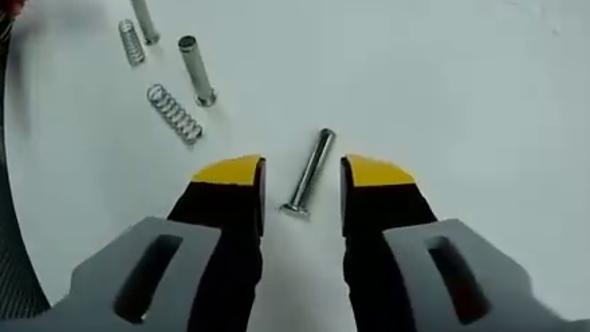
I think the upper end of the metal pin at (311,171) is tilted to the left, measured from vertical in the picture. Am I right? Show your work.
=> Ends: upper (328,129); lower (292,212)
Result: No.
